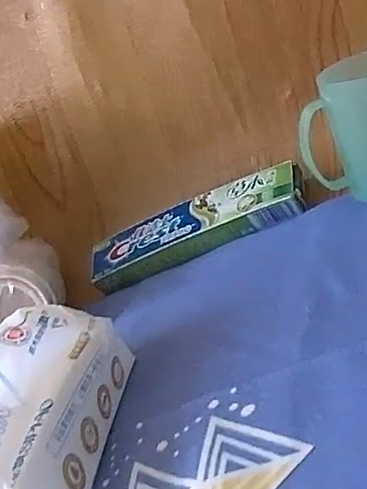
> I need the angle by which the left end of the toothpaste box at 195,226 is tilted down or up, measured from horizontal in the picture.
24° down
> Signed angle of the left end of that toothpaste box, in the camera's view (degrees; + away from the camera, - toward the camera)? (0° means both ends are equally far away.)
23
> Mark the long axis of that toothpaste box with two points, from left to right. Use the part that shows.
90,276 and 303,182
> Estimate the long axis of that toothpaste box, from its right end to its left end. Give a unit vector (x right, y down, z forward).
(-0.86, 0.32, 0.40)
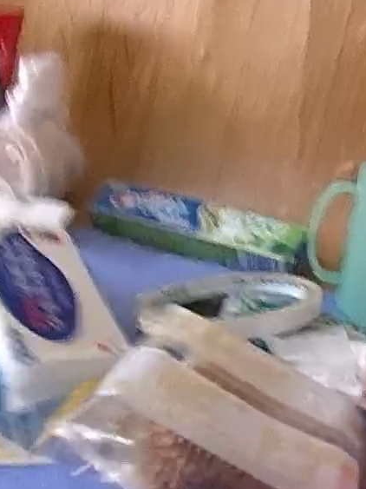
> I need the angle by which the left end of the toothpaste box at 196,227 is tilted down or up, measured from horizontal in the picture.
16° up
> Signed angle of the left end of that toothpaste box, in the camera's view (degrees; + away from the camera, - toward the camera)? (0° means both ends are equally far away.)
32
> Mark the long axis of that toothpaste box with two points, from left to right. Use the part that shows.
93,200 and 299,258
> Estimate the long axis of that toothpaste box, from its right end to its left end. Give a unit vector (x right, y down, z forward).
(-0.81, -0.25, 0.53)
